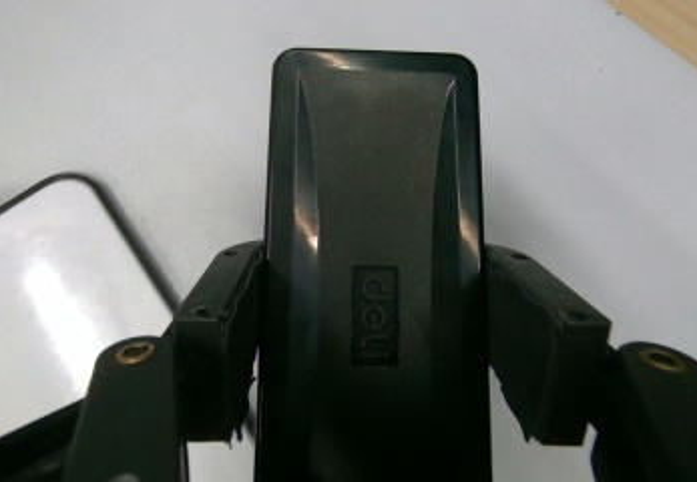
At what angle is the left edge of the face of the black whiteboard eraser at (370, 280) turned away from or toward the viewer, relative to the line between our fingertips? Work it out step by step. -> Normal (right, down, forward): (0.06, -0.15, -0.99)
Line between the fingertips: (1.00, 0.01, 0.06)
Result: 0 deg.
